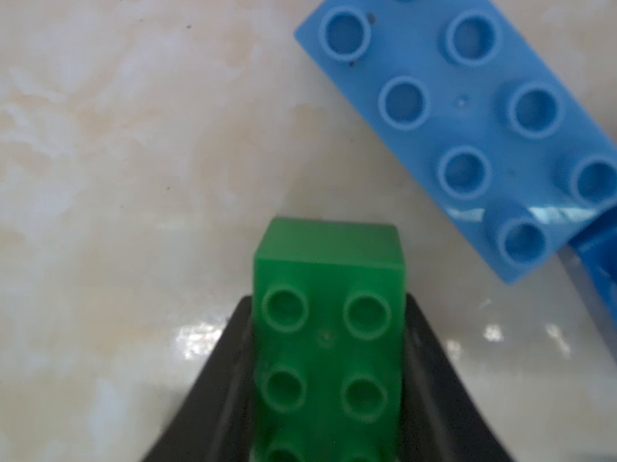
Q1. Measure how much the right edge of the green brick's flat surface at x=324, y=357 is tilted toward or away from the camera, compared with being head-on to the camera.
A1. toward the camera by 4°

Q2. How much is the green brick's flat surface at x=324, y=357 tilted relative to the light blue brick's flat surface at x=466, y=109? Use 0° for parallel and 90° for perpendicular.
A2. 4°

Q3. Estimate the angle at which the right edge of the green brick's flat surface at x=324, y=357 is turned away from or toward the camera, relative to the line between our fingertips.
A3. toward the camera by 3°

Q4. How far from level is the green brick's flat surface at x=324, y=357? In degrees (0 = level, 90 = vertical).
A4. 6°

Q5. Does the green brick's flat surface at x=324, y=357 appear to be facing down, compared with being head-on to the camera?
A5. yes

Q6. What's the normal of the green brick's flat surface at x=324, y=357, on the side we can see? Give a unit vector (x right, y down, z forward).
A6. x=-0.10, y=0.29, z=-0.95

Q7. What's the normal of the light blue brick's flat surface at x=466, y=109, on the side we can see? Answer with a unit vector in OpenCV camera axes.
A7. x=-0.11, y=0.36, z=-0.93

